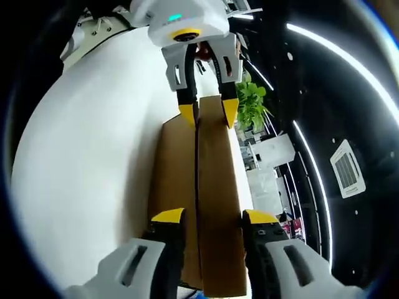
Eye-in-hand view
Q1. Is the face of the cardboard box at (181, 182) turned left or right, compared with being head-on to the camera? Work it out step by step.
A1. Normal (right, down, forward): x=-0.57, y=-0.50, z=-0.65
Result: Left.

